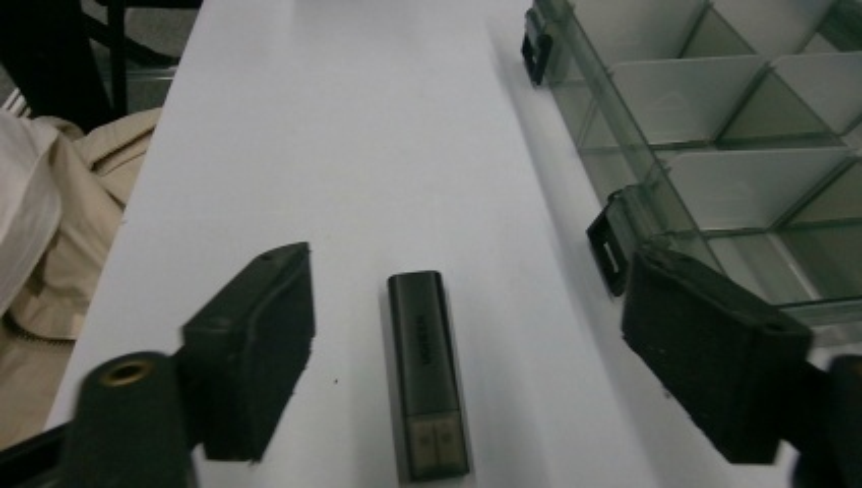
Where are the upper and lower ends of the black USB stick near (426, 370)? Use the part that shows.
(418, 273) and (436, 478)
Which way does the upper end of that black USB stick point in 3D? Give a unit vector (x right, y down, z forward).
[-0.09, -0.83, 0.55]
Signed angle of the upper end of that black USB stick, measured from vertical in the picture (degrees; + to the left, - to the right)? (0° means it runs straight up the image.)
5
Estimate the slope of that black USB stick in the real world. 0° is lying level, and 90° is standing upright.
1°
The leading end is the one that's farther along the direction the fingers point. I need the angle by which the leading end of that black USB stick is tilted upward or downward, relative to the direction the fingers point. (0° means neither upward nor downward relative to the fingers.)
38° upward
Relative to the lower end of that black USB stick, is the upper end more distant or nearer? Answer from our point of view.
more distant
